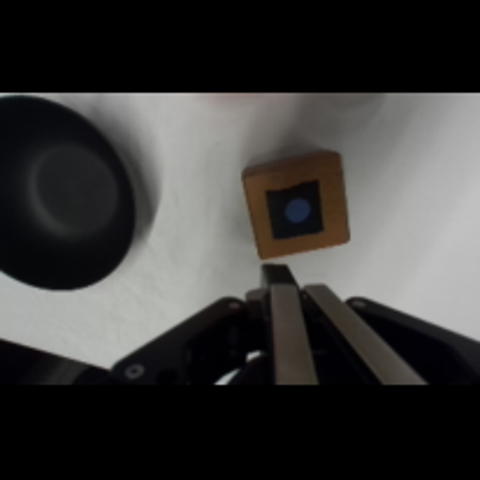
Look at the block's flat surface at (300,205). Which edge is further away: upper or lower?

lower

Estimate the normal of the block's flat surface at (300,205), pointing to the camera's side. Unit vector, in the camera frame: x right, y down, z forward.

(-0.07, 0.28, -0.96)

